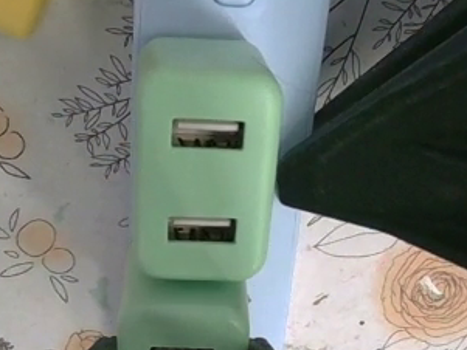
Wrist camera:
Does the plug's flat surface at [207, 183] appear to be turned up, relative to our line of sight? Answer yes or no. No.
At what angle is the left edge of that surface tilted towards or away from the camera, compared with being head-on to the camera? 3° towards the camera.
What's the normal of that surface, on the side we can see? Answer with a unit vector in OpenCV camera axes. (0.08, 0.29, -0.95)
